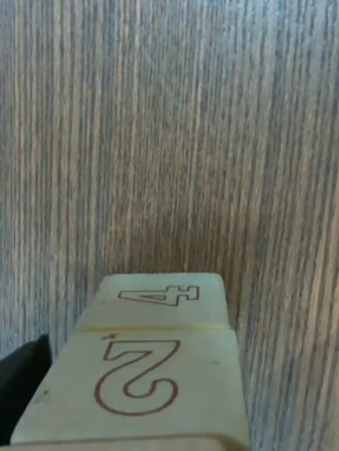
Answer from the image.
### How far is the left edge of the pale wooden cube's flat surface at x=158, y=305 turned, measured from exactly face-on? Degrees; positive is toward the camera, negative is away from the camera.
-4

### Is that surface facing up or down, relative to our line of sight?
up

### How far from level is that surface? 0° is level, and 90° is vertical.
90 deg

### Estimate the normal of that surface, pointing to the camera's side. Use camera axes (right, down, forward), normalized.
[-0.02, -0.97, -0.22]

